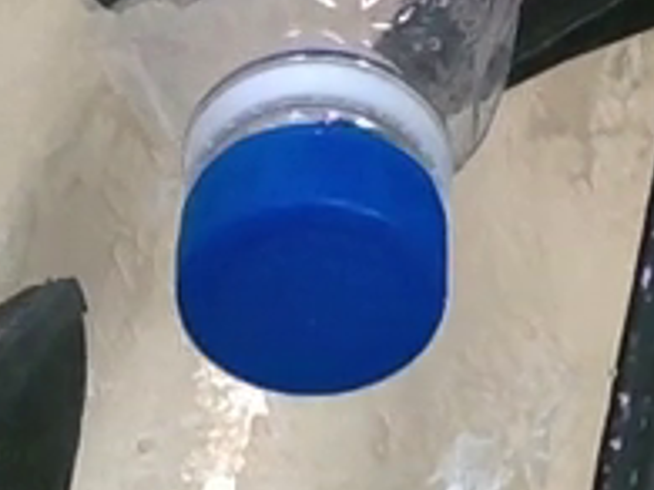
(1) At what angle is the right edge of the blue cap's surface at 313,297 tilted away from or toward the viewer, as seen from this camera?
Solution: Away by 3 degrees
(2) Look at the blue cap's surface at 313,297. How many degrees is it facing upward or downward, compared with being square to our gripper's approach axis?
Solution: Up by 18 degrees
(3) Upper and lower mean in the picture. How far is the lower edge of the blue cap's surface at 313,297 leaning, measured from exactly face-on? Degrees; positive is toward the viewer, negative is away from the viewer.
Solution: -39
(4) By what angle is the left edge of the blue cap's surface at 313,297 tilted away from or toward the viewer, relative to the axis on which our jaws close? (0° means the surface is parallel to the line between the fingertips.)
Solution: Toward by 6 degrees
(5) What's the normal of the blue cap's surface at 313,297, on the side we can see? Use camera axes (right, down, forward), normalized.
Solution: [0.04, 0.60, -0.80]
